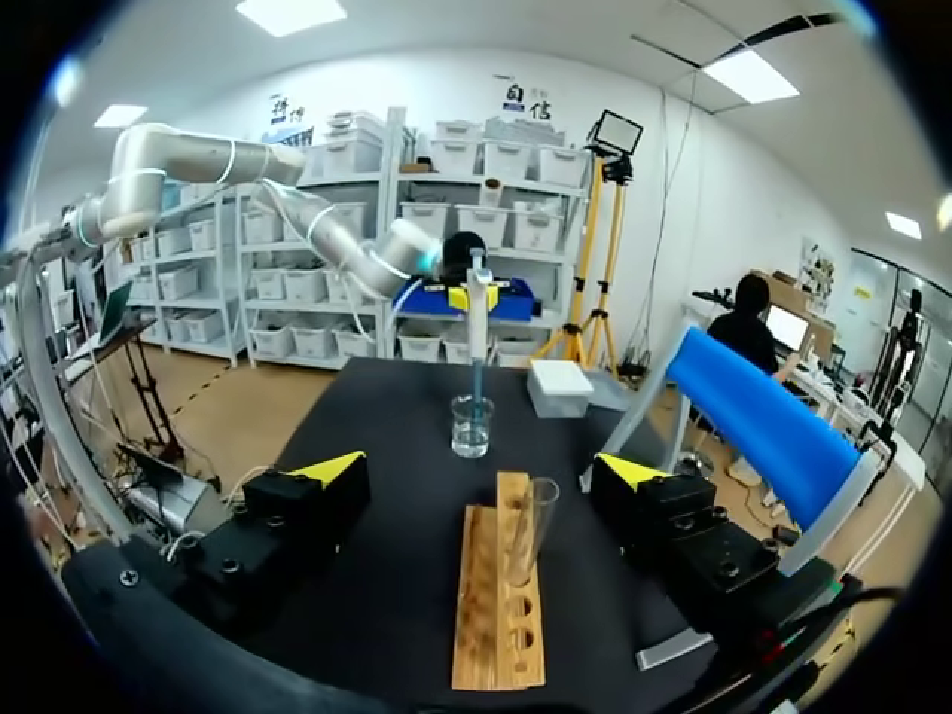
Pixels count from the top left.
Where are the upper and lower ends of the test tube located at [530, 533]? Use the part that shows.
[547, 479] and [512, 586]
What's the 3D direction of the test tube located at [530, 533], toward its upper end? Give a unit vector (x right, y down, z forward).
(0.08, -0.94, -0.34)
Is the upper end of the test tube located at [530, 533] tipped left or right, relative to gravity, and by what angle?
Left by 2°
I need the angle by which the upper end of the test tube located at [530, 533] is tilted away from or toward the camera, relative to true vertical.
Away by 5°
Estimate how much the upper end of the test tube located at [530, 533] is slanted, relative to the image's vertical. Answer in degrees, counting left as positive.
-18
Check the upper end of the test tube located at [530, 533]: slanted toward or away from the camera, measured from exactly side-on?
Toward
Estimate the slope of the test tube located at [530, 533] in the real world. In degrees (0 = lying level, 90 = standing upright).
85°
